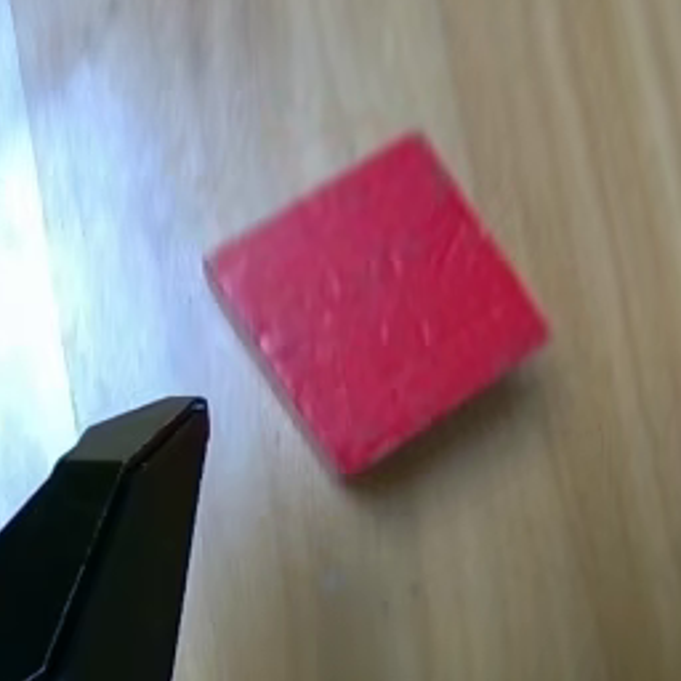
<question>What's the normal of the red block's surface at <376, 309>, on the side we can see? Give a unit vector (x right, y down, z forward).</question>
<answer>[0.06, -0.16, -0.99]</answer>
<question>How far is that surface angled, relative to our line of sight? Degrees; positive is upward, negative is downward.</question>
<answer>11</answer>
